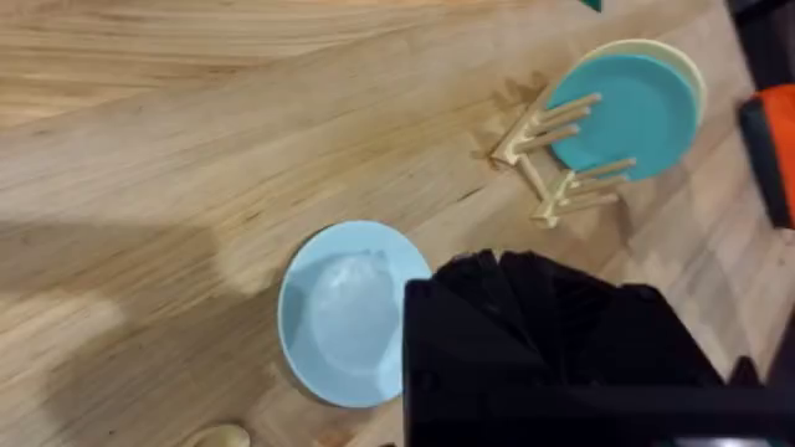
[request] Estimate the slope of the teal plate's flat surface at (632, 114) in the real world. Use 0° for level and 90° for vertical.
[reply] 81°
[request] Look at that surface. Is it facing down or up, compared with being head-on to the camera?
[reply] Down
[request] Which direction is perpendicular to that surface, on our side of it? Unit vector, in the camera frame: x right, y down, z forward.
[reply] (-0.48, 0.59, -0.64)
